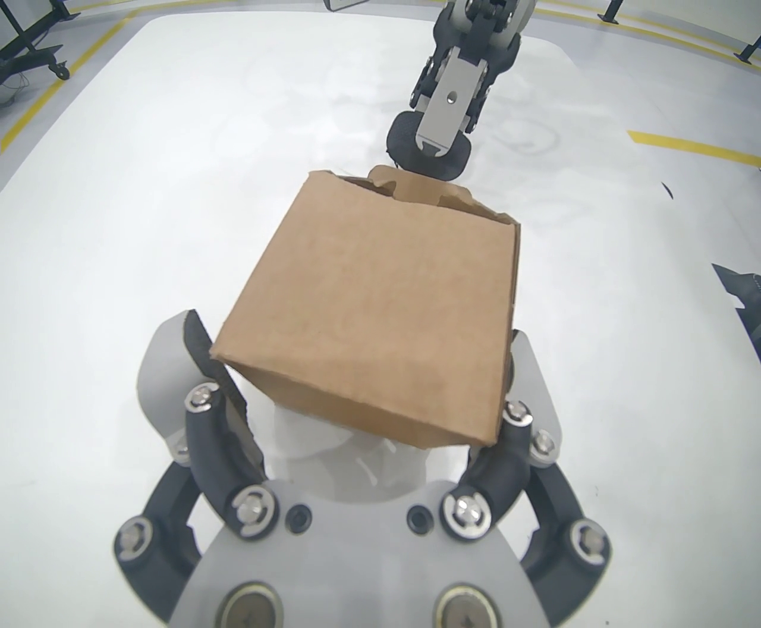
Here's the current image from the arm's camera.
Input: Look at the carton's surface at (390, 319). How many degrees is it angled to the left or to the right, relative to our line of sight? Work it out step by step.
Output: Normal (right, down, forward): x=0.09, y=-0.49, z=-0.87
Result: right by 8 deg
